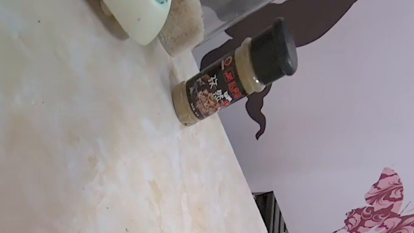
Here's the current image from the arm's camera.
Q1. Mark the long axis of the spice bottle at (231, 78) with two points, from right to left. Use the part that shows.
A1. (294, 42) and (175, 110)

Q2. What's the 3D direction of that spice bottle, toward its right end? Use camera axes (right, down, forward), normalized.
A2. [0.86, -0.36, -0.37]

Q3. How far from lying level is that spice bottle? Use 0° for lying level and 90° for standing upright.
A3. 87°

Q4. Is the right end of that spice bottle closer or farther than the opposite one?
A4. closer

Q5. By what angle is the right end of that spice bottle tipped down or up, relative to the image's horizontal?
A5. up by 30°

